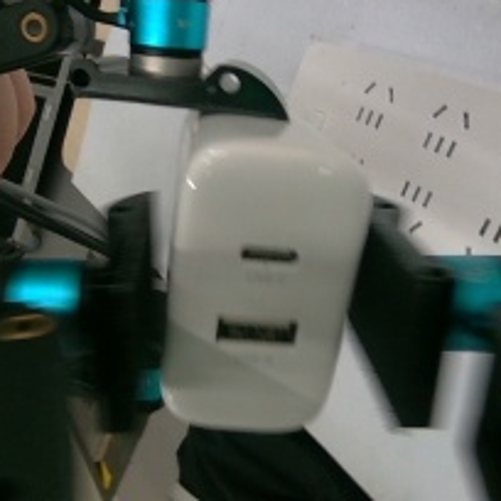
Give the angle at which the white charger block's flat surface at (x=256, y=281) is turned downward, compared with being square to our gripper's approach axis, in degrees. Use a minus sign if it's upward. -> -2
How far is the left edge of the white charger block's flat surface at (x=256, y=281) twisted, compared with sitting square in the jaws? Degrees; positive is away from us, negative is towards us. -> -1
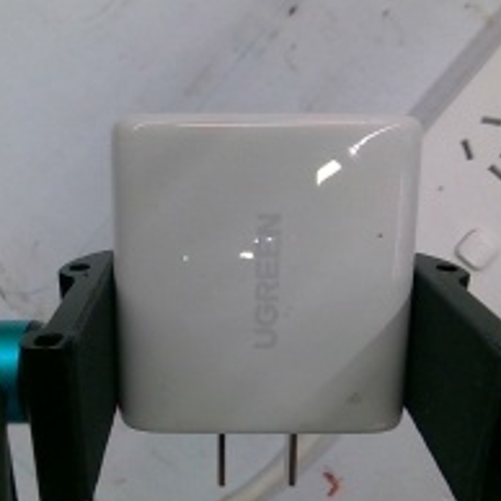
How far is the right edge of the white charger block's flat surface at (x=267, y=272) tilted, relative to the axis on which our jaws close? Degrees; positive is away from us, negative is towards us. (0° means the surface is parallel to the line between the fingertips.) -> -2
